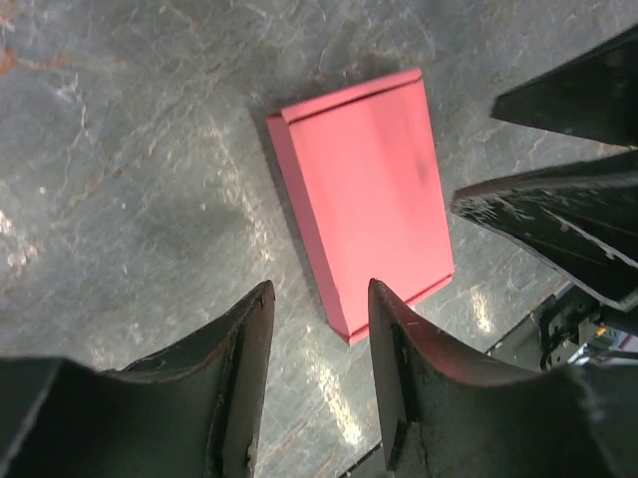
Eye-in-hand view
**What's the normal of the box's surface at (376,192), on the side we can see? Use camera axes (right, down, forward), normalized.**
(0.47, 0.23, -0.85)

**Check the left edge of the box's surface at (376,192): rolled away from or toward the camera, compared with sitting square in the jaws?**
Toward

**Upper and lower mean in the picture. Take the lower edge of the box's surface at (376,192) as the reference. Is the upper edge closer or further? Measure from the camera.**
Closer

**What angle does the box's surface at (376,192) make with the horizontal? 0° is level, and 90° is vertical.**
1°

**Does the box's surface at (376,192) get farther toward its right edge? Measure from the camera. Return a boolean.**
True

